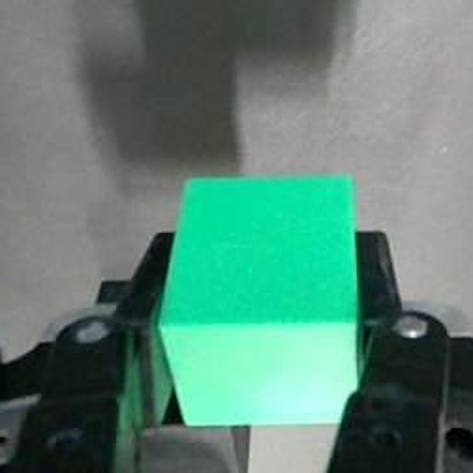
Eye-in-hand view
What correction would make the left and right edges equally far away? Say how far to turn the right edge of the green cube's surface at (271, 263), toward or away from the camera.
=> turn it away from the camera by 3°
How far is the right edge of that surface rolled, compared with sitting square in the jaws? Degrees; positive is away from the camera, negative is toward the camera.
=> 1
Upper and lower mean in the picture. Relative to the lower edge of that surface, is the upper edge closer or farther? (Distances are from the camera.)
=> farther
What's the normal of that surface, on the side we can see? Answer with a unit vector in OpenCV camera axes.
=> x=-0.08, y=-0.65, z=-0.76
